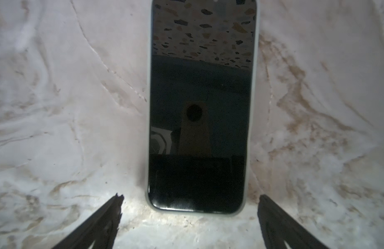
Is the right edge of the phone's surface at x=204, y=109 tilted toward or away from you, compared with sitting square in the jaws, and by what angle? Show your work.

Normal (right, down, forward): (0.00, 0.06, -1.00)
Line between the fingertips: (1.00, 0.00, 0.02)
Result: toward me by 2 degrees

